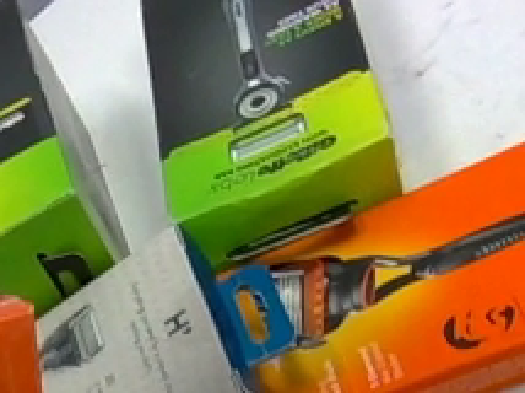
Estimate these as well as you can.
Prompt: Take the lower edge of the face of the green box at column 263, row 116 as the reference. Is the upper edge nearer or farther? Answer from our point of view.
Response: farther

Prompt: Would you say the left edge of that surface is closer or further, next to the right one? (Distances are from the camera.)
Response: further

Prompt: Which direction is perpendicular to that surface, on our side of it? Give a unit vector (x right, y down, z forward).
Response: [-0.29, -0.69, -0.66]

